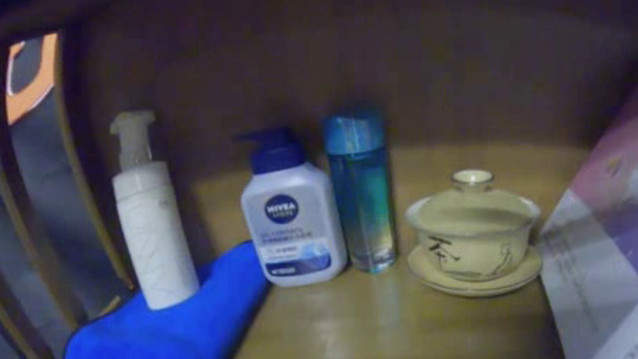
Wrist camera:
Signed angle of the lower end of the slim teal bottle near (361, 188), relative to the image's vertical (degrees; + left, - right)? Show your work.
Ends: lower (374, 272); upper (350, 107)
Result: -8
